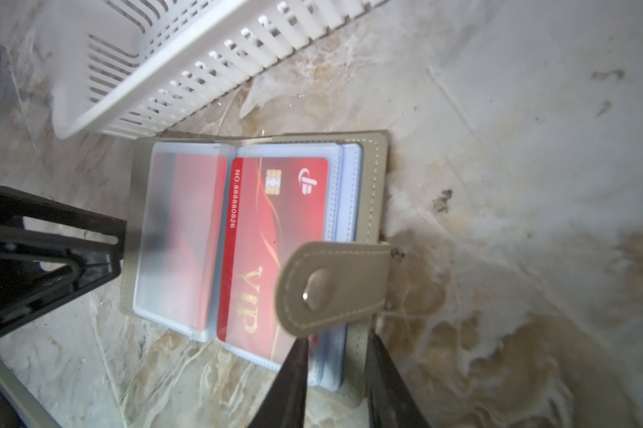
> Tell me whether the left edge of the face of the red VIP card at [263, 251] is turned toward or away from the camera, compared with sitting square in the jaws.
away
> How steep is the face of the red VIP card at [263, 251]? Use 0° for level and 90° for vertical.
1 deg
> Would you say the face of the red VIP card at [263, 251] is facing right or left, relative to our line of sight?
left
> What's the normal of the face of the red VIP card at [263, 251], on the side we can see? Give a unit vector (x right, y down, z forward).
(-0.45, -0.05, -0.89)
